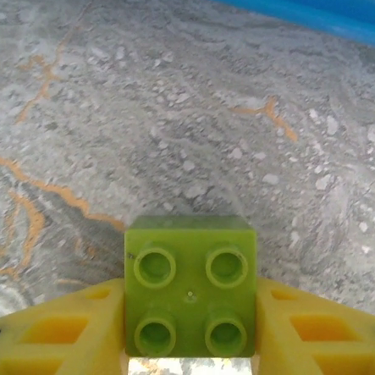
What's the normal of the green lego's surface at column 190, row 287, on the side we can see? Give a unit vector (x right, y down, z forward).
x=-0.04, y=0.09, z=-0.99
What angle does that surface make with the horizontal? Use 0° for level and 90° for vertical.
3 degrees
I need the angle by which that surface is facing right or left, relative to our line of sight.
2 degrees left
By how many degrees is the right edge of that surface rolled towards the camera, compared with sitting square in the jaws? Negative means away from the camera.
2
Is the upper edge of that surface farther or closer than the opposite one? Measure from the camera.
closer
